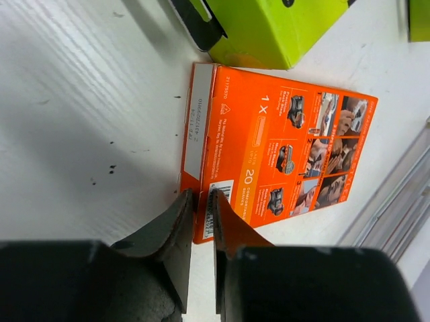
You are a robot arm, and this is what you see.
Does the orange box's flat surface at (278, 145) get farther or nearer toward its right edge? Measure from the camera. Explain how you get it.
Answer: Normal (right, down, forward): (0.58, 0.31, -0.76)
Result: Farther
